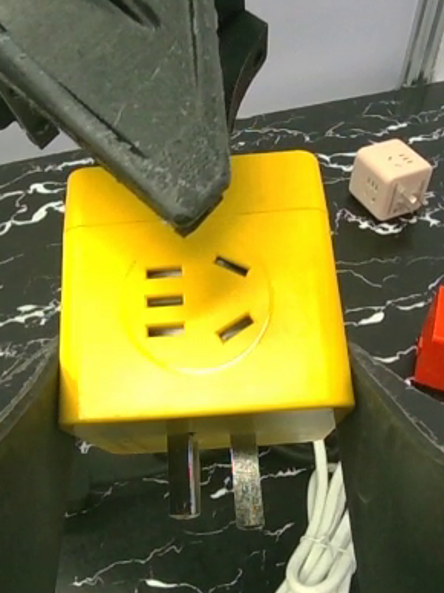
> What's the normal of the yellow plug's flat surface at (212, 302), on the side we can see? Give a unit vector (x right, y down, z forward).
x=-0.04, y=-0.35, z=-0.94
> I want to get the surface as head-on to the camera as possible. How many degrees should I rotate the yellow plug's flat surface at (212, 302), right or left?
turn it 3° right
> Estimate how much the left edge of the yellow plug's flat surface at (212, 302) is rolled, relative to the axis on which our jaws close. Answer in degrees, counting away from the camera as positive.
2
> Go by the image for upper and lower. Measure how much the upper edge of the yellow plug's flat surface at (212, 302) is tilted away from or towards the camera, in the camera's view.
20° away
